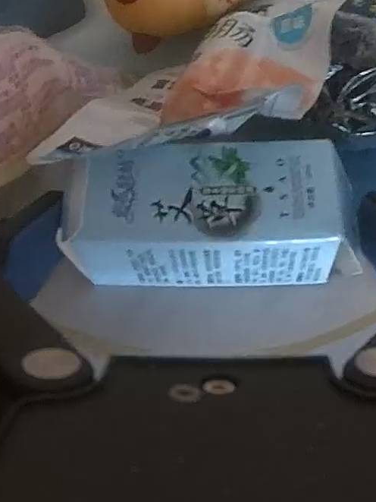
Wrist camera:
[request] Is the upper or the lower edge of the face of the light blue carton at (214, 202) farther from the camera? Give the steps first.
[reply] Normal (right, down, forward): [-0.08, -0.29, -0.95]
Result: Upper.
